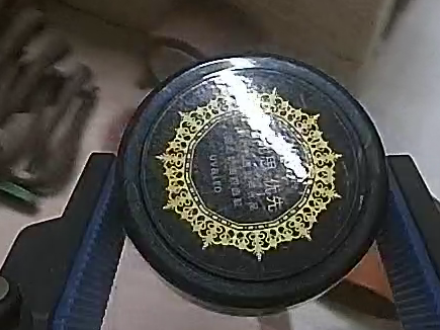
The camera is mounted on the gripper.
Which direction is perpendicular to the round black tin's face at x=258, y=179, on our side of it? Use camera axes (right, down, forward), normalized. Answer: [0.01, -0.33, -0.94]
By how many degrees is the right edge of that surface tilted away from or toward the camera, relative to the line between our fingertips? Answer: 3 deg away
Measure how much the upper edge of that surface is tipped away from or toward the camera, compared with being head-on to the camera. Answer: 18 deg away
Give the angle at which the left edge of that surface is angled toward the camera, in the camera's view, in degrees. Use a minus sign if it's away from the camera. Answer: 4
